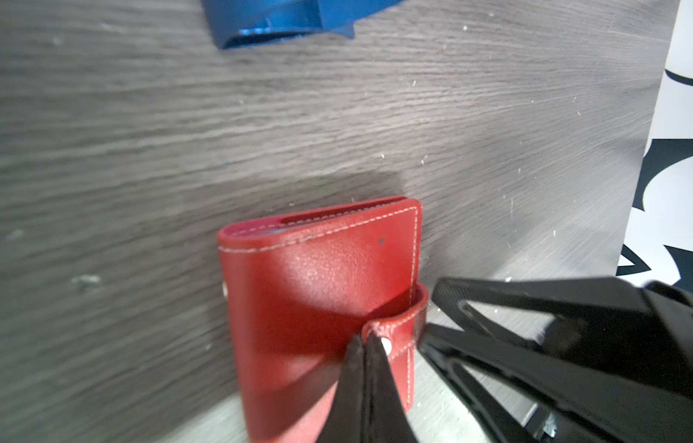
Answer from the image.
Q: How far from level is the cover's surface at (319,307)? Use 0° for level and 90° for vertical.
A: 1 degree
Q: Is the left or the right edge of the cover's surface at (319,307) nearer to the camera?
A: Left
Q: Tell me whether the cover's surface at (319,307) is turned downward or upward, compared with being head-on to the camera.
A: Down
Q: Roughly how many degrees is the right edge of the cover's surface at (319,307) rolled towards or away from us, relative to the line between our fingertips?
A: Away by 32 degrees
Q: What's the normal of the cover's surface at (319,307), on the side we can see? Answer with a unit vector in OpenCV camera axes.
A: (0.50, 0.25, -0.83)
